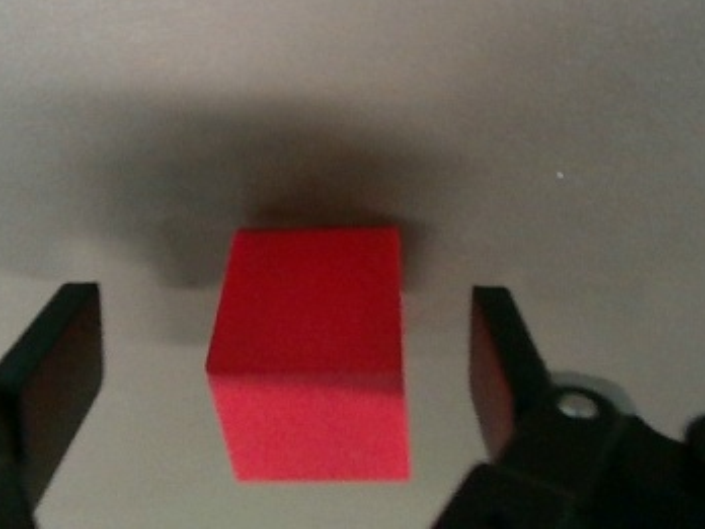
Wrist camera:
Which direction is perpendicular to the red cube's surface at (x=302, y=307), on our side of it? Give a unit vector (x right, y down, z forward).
x=-0.05, y=-0.69, z=-0.72
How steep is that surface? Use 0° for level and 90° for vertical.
89°.
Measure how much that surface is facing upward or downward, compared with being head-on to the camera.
41° up.
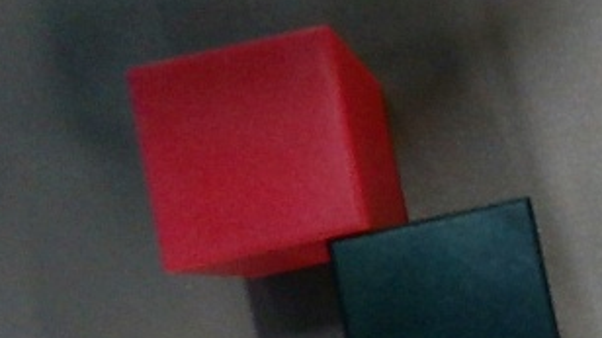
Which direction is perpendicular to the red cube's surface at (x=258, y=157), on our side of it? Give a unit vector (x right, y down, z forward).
x=-0.34, y=-0.08, z=-0.94
